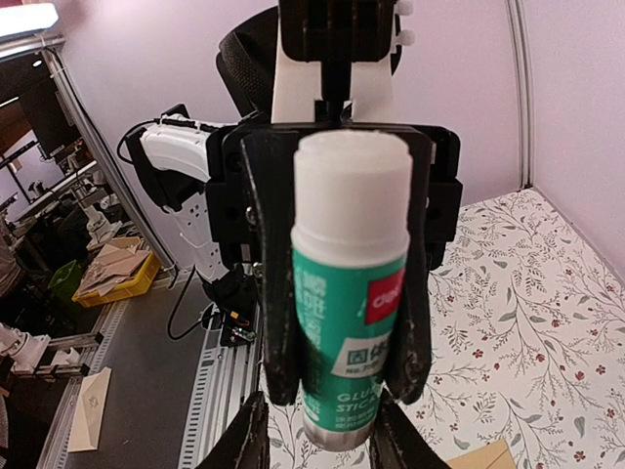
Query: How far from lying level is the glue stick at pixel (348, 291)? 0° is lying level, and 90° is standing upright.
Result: 70 degrees.
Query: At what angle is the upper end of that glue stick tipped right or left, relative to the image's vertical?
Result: Right by 2 degrees.
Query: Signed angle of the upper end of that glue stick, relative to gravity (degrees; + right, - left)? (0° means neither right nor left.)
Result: 19
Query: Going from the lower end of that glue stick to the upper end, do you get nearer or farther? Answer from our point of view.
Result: Nearer.
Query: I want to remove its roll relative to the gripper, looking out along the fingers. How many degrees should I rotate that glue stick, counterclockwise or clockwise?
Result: 0 degrees.
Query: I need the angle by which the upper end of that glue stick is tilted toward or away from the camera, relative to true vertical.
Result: Away by 8 degrees.
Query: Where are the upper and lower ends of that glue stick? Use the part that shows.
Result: (351, 130) and (339, 451)
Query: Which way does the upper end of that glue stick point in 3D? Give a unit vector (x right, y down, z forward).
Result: [-0.02, -0.92, -0.40]
